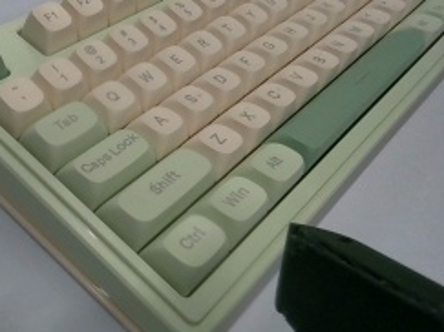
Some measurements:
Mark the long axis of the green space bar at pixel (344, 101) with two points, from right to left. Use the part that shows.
(420, 31) and (286, 156)

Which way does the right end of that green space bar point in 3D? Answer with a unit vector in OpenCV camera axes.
x=0.52, y=-0.47, z=0.72

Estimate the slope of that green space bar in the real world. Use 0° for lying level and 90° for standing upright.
0 degrees.

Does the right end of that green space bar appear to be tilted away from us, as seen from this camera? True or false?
True.

